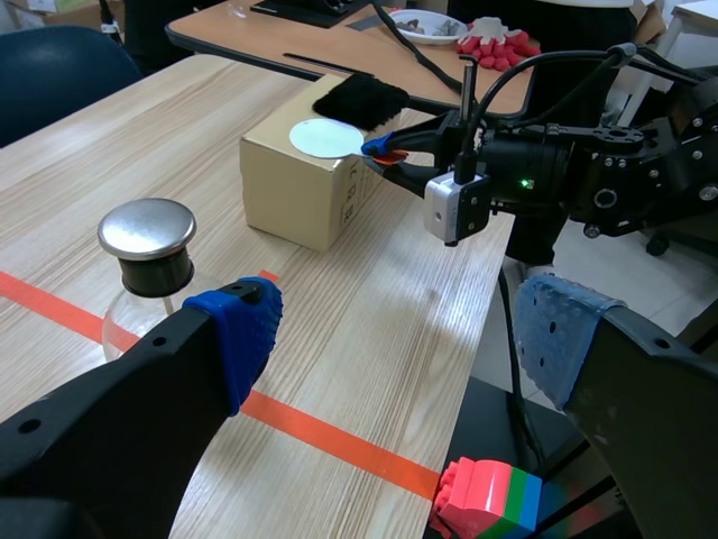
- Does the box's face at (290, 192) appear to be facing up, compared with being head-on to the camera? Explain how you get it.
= Normal (right, down, forward): (-0.39, 0.60, -0.70)
Result: Nope
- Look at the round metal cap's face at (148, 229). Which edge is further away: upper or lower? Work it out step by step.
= Normal (right, down, forward): (0.14, -0.69, -0.71)
Result: The upper edge
